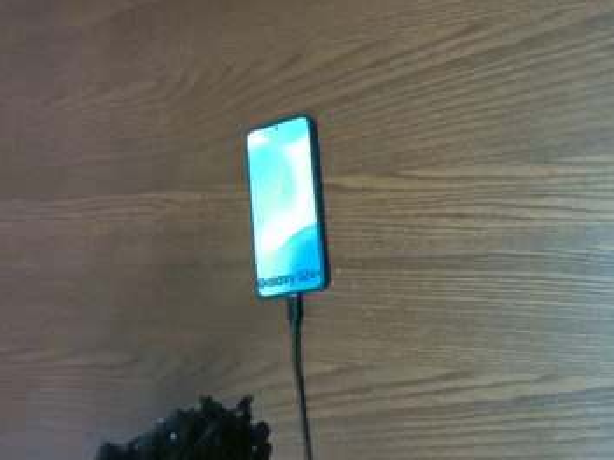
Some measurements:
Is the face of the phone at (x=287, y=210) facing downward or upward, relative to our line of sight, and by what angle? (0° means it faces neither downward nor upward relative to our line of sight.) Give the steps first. Normal (right, down, forward): x=-0.65, y=-0.08, z=-0.76
Result: 8 deg up
